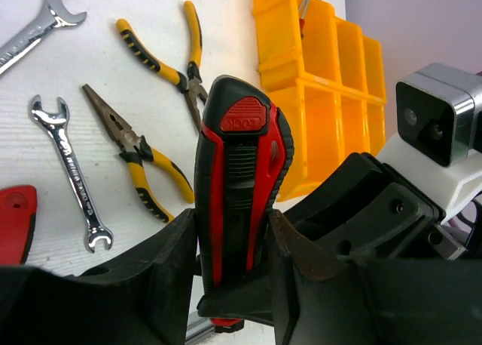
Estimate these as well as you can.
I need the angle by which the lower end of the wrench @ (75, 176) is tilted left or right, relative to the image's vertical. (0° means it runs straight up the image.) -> right by 22 degrees
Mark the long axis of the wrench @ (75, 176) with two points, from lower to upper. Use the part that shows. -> (104, 250) and (42, 94)
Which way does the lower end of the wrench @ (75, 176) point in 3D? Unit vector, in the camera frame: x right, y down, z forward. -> (0.24, 0.95, 0.21)
